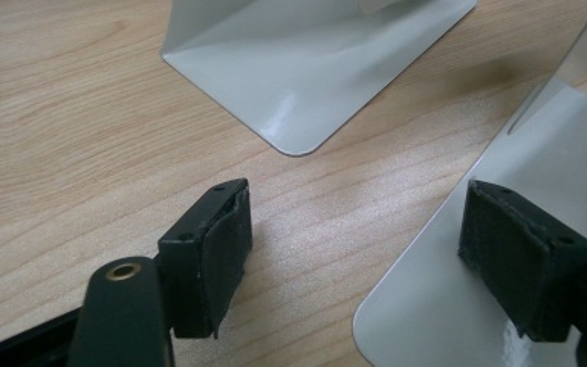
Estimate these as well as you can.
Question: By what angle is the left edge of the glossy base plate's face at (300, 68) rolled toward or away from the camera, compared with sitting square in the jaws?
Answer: 1° toward

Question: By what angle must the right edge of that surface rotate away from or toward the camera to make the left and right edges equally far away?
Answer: turn it 4° away from the camera

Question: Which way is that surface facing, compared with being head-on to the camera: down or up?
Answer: up

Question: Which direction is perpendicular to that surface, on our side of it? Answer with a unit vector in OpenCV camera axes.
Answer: (-0.07, -0.50, -0.87)

